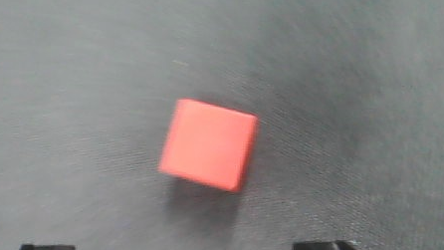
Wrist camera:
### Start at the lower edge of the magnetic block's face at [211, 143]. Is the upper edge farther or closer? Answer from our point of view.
farther

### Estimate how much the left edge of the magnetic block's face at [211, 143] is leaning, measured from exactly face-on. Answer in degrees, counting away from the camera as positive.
3

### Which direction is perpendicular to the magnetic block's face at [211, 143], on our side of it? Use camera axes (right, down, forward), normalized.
x=-0.03, y=-0.20, z=-0.98

